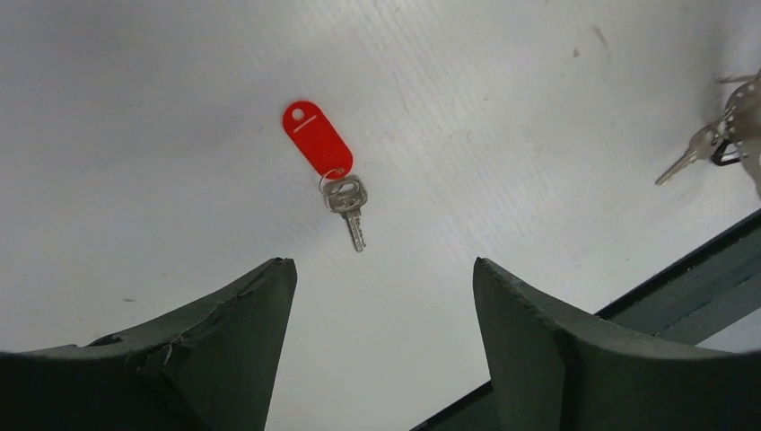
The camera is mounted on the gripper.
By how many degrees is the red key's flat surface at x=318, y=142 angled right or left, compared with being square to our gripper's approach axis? Right by 14°.
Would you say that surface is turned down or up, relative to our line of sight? Down.
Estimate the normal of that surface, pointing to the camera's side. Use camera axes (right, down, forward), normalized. [0.21, 0.45, -0.87]
